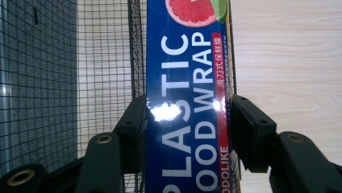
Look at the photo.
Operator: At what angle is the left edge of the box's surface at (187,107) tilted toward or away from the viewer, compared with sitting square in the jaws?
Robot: 5° away
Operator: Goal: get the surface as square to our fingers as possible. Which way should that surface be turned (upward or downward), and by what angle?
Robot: turn it 27° down
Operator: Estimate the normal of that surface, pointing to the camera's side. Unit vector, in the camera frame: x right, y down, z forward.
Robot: x=-0.09, y=-0.16, z=-0.98
